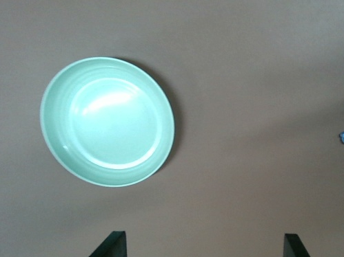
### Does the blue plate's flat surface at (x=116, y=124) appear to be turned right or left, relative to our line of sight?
Left

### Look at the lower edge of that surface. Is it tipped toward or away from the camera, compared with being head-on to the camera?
Away

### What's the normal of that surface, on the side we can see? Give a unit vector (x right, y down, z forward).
x=-0.16, y=0.19, z=-0.97

